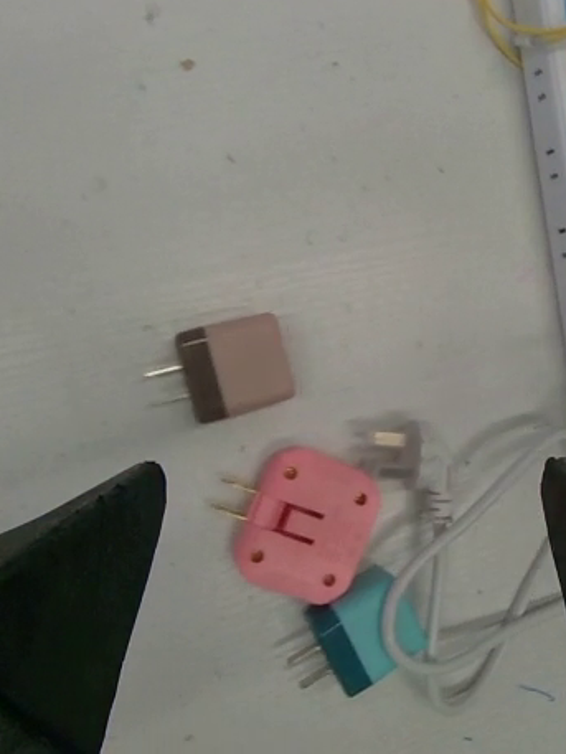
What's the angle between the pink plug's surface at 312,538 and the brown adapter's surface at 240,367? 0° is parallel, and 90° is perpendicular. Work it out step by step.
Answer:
Normal (right, down, forward): (0.14, -0.03, -0.99)
Other normal: (0.21, -0.02, -0.98)
Result: 4°
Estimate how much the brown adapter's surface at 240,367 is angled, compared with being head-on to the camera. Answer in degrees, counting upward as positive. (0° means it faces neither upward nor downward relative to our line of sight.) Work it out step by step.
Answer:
Normal (right, down, forward): (0.21, -0.02, -0.98)
Result: 2
